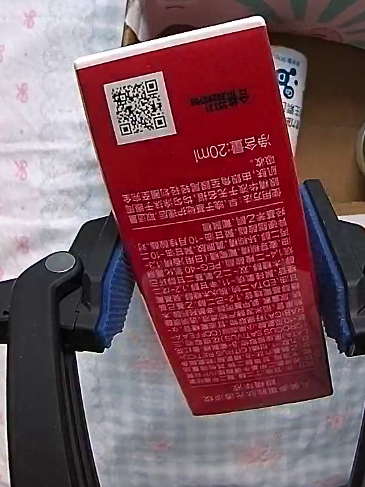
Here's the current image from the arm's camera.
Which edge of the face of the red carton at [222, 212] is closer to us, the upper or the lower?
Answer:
The upper edge.
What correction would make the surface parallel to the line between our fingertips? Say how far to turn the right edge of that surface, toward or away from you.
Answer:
Turn it 1 deg away from me.
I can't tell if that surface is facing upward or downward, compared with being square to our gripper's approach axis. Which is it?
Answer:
Upward.
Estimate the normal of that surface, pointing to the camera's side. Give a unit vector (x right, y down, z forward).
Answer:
(-0.10, 0.42, -0.90)
